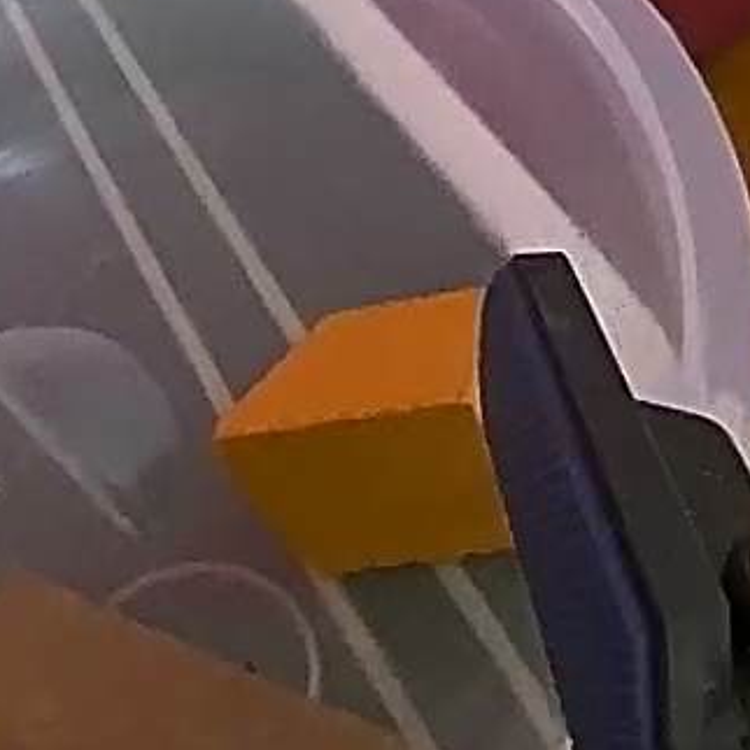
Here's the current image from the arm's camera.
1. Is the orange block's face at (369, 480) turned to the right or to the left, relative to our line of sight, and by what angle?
6° to the left.
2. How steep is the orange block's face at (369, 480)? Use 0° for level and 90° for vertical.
85°.
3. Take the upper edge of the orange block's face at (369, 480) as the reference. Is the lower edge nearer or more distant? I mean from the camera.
More distant.
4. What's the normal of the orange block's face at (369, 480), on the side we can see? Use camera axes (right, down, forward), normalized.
x=-0.05, y=0.82, z=-0.58
